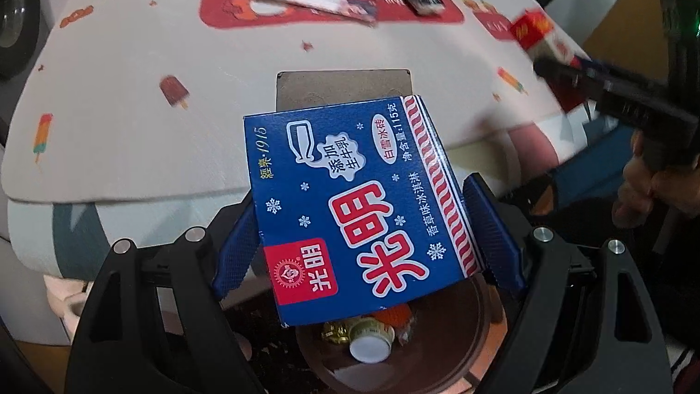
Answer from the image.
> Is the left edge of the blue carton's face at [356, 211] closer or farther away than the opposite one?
closer
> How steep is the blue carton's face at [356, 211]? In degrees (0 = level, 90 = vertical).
7°
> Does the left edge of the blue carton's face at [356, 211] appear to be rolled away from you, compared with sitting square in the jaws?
no
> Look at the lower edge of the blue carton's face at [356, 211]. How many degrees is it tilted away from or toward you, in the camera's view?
11° toward me
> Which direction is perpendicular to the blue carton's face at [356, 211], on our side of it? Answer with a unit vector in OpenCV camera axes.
x=0.14, y=-0.23, z=-0.96
